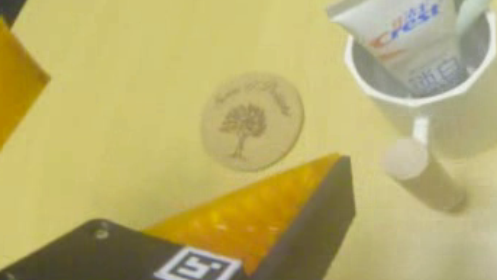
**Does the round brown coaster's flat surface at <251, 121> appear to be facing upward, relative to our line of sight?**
yes

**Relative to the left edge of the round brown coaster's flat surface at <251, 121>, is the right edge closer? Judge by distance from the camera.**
yes

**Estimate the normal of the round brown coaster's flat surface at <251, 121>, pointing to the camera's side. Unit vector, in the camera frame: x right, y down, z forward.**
[-0.51, -0.34, -0.79]

